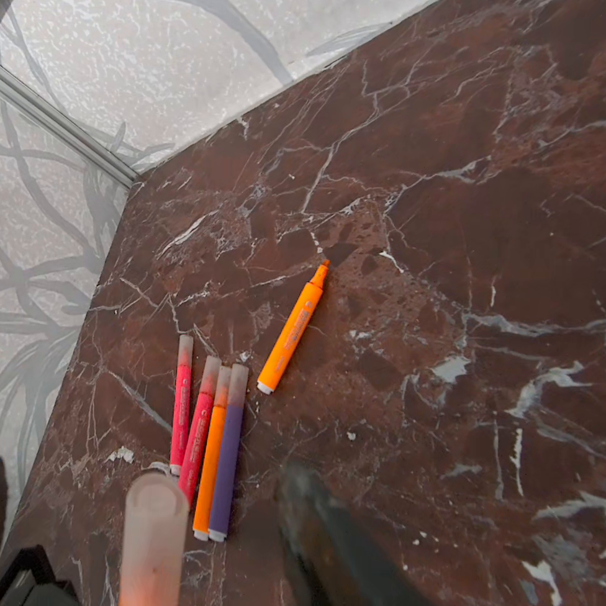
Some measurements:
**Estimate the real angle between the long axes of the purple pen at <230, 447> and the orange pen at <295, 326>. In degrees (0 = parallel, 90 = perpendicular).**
27 degrees.

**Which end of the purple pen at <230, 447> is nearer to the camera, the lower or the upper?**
The lower end.

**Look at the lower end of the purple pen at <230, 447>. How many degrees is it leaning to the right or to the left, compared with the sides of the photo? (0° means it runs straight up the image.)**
8 degrees to the left.

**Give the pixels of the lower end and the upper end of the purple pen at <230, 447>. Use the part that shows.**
<216, 541> and <241, 365>

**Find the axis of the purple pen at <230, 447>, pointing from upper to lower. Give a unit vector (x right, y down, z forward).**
(-0.09, 0.89, -0.45)

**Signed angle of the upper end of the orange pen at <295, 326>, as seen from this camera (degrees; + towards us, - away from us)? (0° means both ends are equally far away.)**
-8

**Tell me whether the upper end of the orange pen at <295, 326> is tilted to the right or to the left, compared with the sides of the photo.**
To the right.

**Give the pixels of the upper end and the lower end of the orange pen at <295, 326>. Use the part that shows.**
<328, 260> and <262, 391>

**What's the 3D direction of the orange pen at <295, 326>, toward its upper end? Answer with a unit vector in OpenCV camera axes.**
(0.46, -0.87, 0.18)

